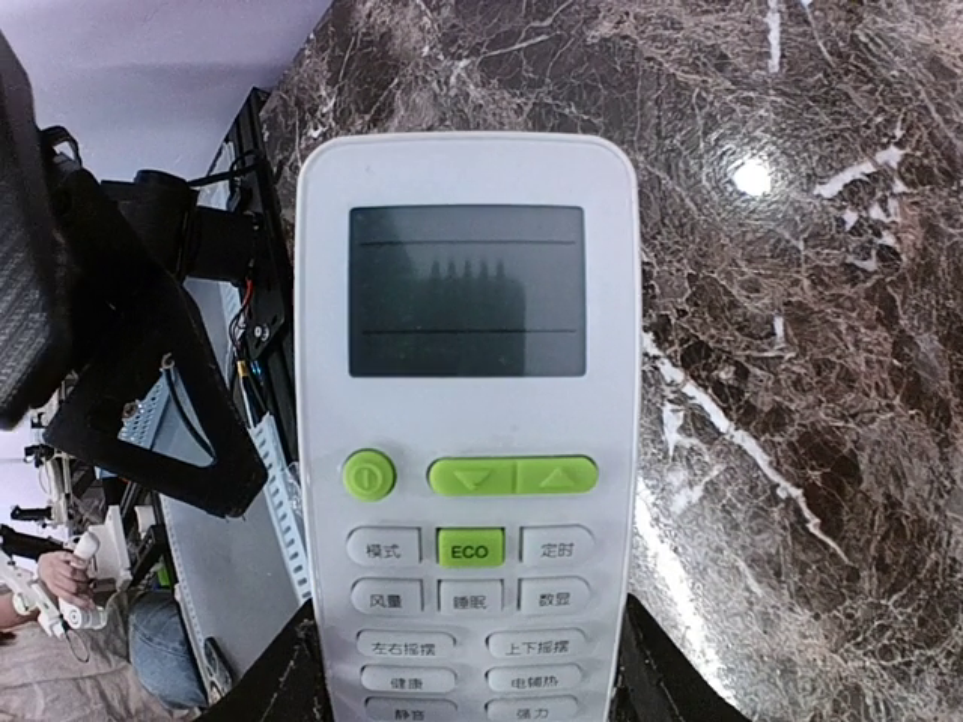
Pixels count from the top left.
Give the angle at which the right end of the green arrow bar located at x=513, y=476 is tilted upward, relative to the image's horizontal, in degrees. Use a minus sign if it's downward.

1

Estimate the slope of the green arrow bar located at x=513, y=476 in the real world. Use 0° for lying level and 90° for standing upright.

45 degrees

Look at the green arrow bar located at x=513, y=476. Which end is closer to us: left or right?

The left end

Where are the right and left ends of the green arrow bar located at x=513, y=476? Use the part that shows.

x=598, y=473 and x=429, y=477

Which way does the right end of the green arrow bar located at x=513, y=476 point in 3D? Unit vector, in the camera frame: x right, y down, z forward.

x=1.00, y=0.01, z=0.09

